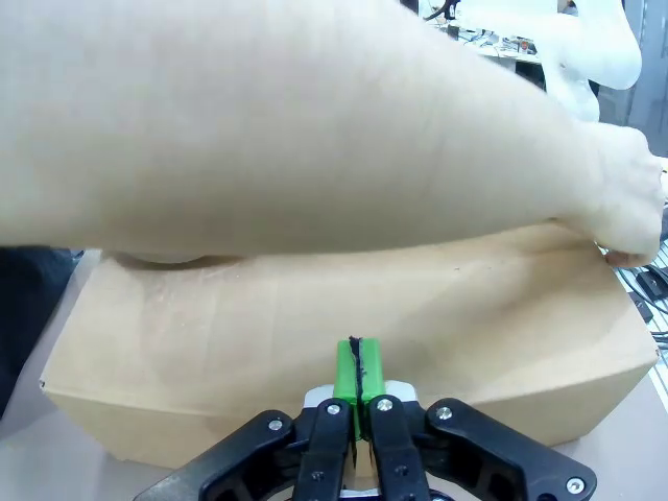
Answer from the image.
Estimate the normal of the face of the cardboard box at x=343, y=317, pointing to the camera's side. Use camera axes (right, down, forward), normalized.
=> (-0.05, -0.74, -0.67)
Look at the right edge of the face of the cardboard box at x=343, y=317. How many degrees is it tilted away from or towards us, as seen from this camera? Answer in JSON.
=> {"direction": "towards", "degrees": 2}
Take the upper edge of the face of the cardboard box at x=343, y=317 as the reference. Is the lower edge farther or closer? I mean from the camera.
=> Closer
